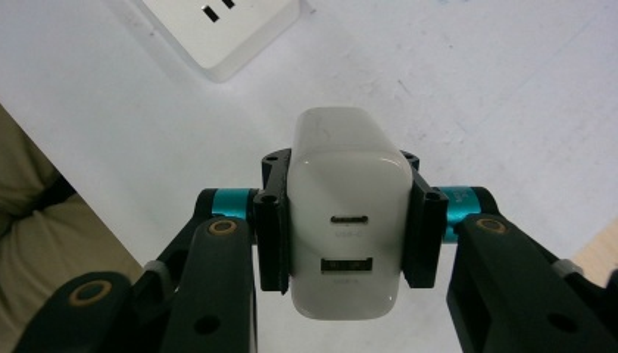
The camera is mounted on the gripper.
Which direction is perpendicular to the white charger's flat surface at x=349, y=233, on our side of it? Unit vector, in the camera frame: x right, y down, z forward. [0.01, 0.32, -0.95]
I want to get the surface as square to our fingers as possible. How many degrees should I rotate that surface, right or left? 0°
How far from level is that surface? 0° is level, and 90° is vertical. 20°
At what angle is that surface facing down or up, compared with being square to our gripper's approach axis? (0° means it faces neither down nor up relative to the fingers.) 1° down
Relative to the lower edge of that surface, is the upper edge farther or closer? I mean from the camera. closer
